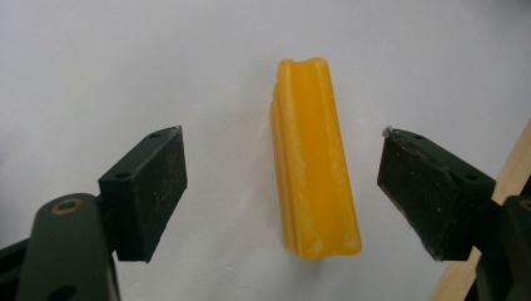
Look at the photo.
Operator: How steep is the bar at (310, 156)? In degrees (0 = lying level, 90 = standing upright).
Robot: 2°.
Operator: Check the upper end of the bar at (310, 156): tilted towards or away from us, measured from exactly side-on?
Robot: Away.
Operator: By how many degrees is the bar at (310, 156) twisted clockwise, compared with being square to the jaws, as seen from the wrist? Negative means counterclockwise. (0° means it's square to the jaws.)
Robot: -5
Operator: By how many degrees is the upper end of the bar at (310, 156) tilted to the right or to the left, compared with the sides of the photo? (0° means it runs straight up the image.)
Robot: Left by 7°.
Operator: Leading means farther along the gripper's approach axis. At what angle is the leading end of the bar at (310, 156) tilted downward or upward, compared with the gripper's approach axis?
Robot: Up by 57°.
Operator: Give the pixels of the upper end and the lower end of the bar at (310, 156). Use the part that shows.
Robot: (298, 57) and (321, 258)
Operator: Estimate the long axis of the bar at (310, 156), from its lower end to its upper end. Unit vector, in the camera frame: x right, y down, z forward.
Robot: (-0.07, -0.97, 0.25)
